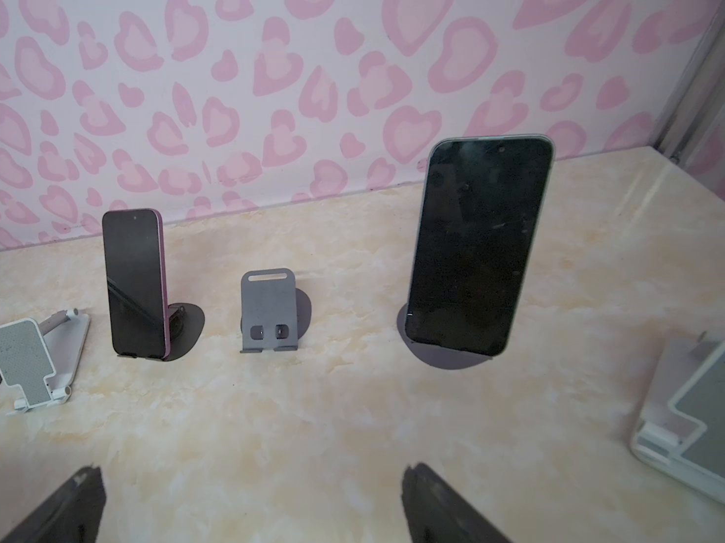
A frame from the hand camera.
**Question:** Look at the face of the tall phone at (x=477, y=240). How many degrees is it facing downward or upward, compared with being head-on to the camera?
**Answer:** 8° down.

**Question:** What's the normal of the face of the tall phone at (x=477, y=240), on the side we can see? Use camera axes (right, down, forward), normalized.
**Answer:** (-0.17, 0.21, -0.96)

